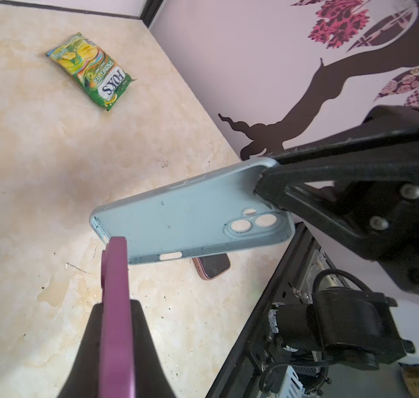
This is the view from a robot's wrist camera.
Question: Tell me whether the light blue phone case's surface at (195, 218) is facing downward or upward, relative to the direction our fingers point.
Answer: down

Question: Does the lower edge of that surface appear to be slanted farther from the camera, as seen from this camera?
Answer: yep

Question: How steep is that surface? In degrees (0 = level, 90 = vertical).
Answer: 78°

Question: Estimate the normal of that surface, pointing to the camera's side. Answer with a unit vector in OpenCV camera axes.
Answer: x=0.10, y=0.69, z=-0.72

